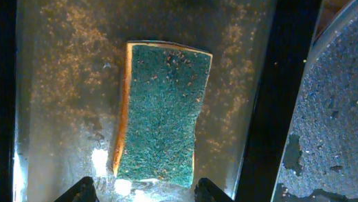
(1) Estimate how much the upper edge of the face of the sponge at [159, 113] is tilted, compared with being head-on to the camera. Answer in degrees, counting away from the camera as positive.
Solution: -12
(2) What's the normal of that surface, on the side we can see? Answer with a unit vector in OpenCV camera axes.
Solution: x=0.18, y=0.15, z=-0.97
